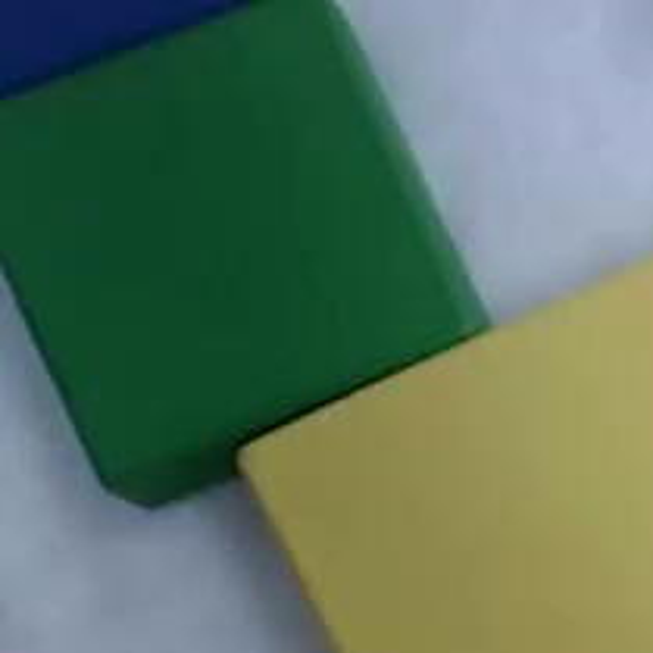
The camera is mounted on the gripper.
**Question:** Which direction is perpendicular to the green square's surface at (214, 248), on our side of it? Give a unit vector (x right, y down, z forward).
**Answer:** (-0.35, -0.36, -0.87)

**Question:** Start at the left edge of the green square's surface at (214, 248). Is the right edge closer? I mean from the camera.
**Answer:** Yes

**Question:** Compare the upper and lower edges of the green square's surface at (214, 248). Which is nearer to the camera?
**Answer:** Lower

